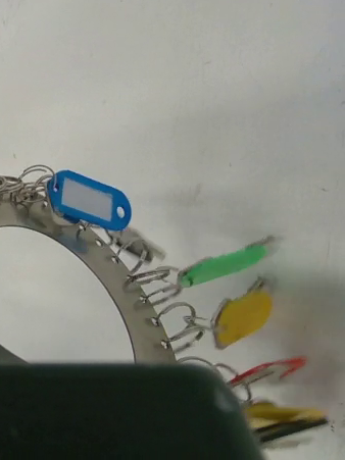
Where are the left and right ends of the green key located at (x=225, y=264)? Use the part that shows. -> (x=178, y=281) and (x=277, y=246)
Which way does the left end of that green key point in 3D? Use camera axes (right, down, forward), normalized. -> x=-0.75, y=0.41, z=0.51
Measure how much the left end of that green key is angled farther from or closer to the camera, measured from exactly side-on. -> farther from the camera by 28°
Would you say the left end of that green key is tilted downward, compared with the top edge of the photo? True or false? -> true
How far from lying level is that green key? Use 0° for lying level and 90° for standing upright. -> 2°
